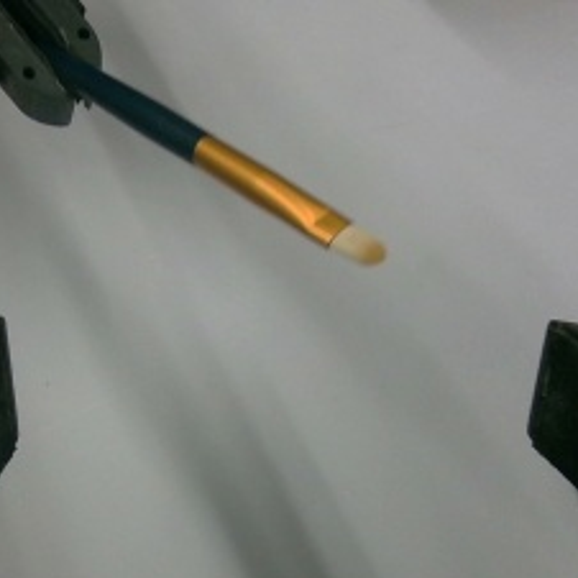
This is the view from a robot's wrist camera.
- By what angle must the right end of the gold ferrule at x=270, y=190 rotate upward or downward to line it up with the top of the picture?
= Turn it up by 31 degrees.
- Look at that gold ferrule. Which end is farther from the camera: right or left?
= Left.
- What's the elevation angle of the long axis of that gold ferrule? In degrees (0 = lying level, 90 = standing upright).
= 6 degrees.
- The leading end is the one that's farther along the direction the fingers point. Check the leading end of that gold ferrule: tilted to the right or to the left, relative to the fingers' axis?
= Left.
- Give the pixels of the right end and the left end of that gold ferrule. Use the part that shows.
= x=342, y=233 and x=197, y=146
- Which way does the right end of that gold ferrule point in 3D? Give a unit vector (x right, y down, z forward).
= x=0.77, y=0.53, z=-0.36
